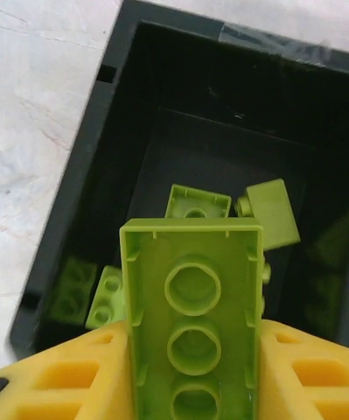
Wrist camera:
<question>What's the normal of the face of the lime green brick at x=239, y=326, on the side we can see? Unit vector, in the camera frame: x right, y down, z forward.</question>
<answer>x=-0.09, y=0.12, z=-0.99</answer>
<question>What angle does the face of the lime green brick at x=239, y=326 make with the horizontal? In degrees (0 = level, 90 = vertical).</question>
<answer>16 degrees</answer>
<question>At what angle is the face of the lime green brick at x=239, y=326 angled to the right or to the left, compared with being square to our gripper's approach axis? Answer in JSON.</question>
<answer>{"direction": "left", "degrees": 3}</answer>
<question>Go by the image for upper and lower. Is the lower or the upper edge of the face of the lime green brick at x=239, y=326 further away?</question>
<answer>The lower edge</answer>
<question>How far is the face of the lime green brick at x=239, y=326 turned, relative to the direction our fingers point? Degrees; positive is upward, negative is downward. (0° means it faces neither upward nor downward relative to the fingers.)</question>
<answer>19</answer>
